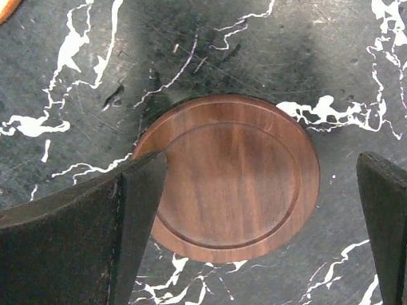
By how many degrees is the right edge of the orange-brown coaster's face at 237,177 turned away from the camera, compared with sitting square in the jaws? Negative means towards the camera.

6

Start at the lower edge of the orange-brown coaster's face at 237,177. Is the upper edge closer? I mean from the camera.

Yes.

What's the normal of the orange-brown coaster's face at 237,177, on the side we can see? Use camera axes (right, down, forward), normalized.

[-0.07, 0.42, -0.91]

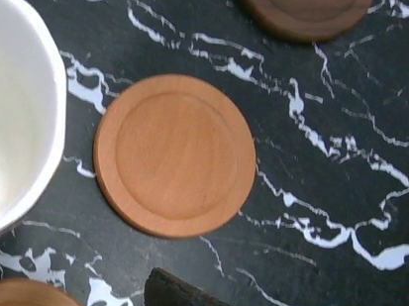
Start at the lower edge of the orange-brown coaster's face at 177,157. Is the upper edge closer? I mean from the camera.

No.

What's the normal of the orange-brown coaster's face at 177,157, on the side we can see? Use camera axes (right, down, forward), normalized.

[0.47, -0.23, -0.85]

